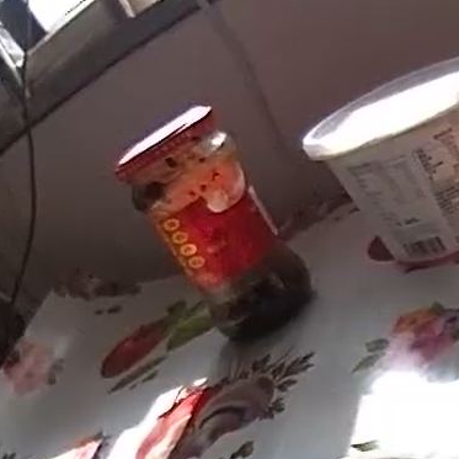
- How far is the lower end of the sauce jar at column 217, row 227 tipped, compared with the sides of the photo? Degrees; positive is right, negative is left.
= 32
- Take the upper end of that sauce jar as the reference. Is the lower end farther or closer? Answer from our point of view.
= farther
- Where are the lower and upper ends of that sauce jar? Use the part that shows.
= column 281, row 325 and column 156, row 129
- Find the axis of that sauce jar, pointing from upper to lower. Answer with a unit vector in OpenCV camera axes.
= [0.53, 0.82, 0.22]
